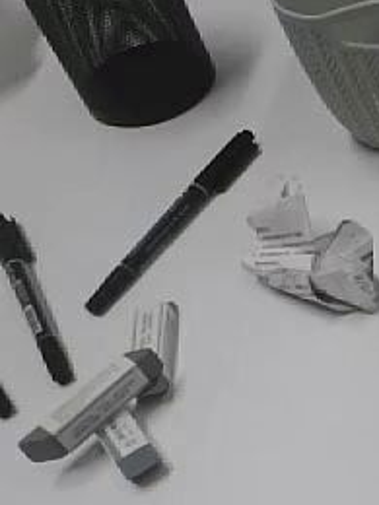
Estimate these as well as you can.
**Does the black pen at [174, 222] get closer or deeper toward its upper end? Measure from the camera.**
Deeper.

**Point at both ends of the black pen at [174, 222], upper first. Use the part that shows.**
[255, 136] and [89, 311]

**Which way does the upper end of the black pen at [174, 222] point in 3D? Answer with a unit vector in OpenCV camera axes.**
(0.58, -0.69, 0.44)

